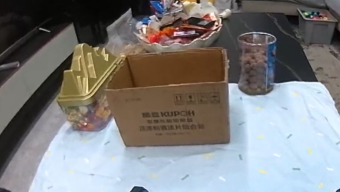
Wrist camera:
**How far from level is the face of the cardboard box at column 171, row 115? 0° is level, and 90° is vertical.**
90 degrees

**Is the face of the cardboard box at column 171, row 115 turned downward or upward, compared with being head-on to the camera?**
Down

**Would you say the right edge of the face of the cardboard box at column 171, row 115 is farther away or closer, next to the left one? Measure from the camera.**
Closer

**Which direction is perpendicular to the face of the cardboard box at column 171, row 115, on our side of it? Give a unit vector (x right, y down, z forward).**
x=-0.17, y=0.58, z=-0.80

